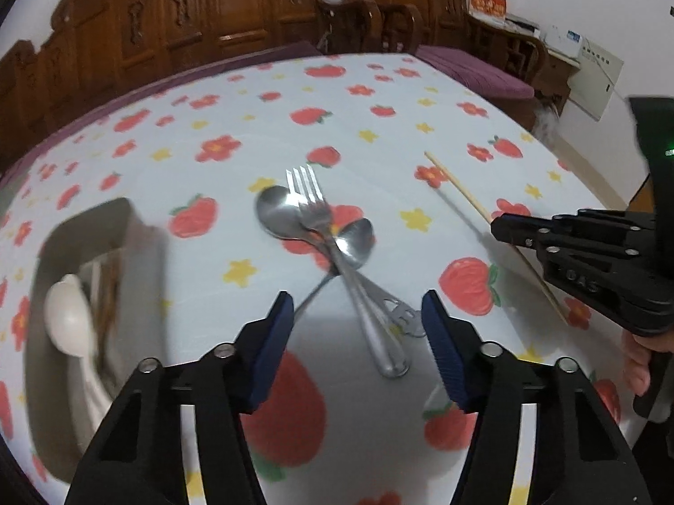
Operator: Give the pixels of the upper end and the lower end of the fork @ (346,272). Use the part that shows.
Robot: (294,166) and (401,375)
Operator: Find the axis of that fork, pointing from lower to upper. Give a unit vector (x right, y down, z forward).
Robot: x=-0.41, y=-0.80, z=0.44
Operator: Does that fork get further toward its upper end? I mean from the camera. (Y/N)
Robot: Y
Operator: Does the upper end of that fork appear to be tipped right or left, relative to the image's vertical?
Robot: left
